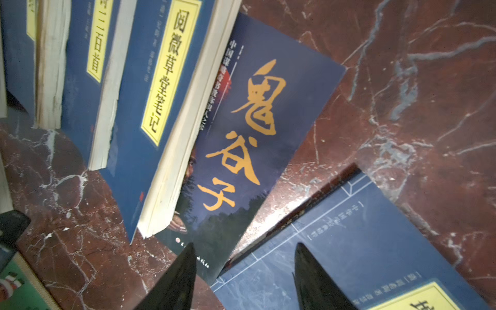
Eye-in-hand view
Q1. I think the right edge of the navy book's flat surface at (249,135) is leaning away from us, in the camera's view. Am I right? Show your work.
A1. Normal (right, down, forward): [-0.27, 0.22, -0.94]
Result: no

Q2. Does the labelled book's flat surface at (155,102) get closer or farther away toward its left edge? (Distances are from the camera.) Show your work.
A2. Normal (right, down, forward): [-0.51, 0.04, -0.86]
Result: farther away

